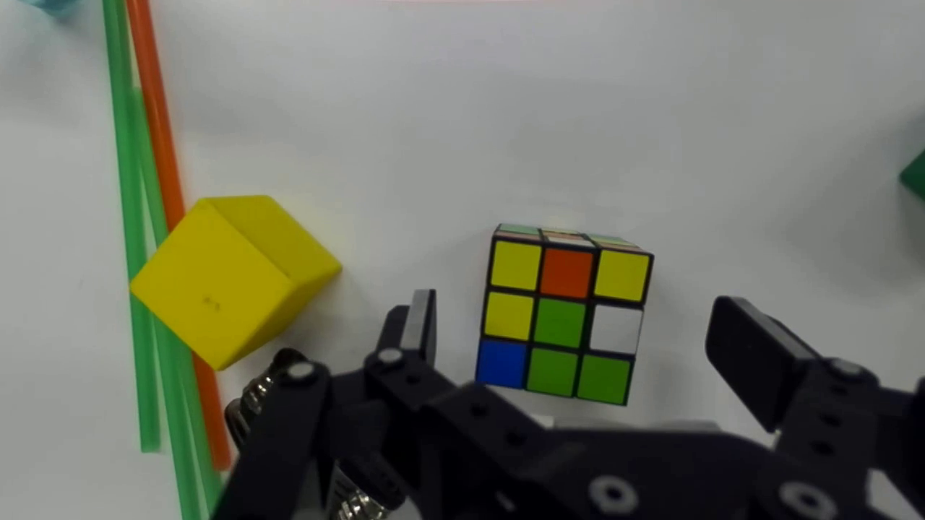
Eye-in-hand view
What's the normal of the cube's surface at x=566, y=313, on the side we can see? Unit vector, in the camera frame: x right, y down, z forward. x=-0.14, y=0.14, z=-0.98
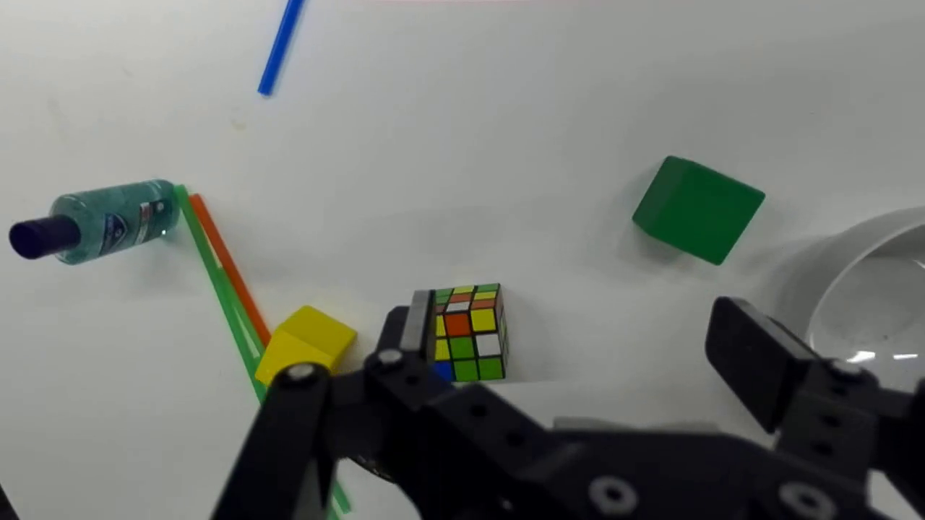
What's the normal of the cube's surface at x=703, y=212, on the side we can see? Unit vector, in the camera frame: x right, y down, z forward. x=-0.21, y=0.28, z=-0.94
